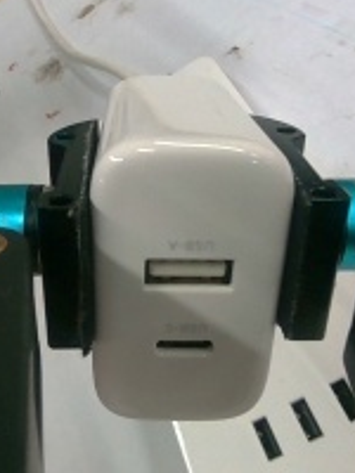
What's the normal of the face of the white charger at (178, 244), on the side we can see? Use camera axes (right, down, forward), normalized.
(0.08, 0.42, -0.90)

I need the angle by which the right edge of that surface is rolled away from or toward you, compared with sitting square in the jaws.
Toward by 1°

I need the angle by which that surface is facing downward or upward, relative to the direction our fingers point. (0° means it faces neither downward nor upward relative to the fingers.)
Down by 2°

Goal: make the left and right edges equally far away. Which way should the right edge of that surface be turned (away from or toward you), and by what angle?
Turn it toward me by 5°

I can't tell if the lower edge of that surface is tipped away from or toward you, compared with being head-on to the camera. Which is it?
Away

